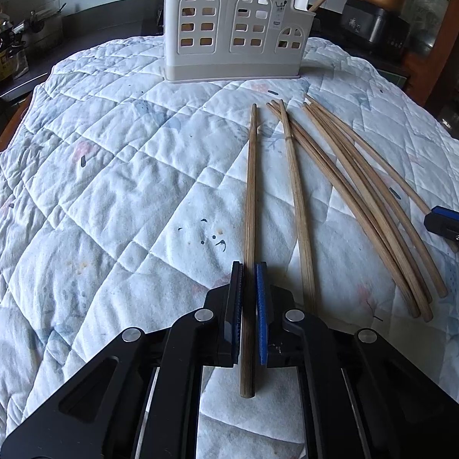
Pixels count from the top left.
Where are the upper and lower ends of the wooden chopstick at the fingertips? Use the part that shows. (253,104) and (246,397)
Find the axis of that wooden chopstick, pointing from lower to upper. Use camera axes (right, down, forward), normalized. x=0.07, y=-0.86, z=0.50
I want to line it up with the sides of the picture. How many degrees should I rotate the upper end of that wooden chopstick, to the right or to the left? turn it 1° left
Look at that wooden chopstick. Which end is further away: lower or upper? upper
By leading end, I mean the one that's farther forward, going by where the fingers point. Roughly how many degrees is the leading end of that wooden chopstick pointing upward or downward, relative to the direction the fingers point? 40° up
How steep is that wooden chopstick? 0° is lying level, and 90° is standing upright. 1°
